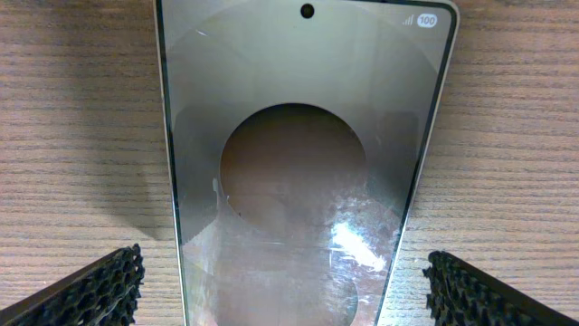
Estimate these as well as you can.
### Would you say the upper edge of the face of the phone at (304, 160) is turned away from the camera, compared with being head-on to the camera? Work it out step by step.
Normal (right, down, forward): [0.02, 0.37, -0.93]
Result: no

